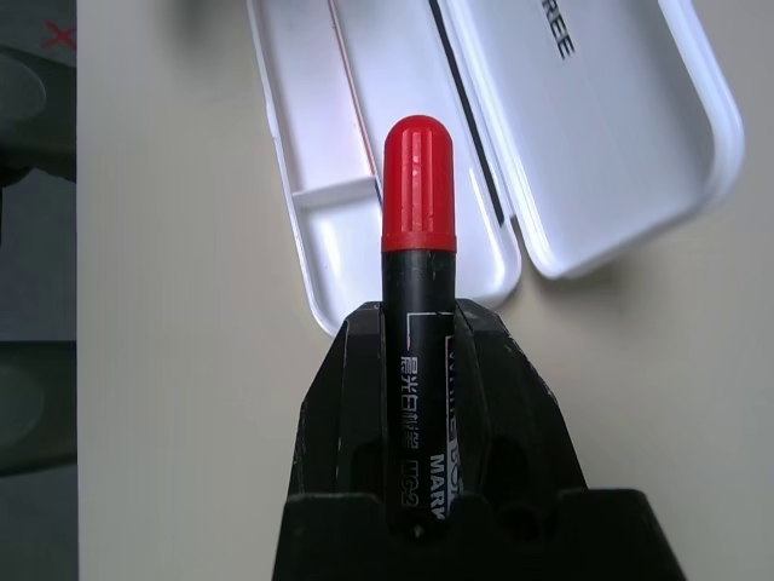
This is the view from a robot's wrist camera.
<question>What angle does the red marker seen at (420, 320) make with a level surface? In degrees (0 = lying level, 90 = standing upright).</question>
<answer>5°</answer>
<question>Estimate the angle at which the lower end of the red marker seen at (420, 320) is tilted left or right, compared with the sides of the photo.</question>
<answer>0°</answer>
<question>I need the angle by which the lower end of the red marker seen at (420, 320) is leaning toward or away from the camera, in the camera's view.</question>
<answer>5° toward the camera</answer>
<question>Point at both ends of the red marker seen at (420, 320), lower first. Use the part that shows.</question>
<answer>(420, 535) and (419, 116)</answer>
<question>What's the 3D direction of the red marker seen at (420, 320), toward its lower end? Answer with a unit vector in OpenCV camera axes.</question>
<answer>(-0.01, 0.99, -0.13)</answer>
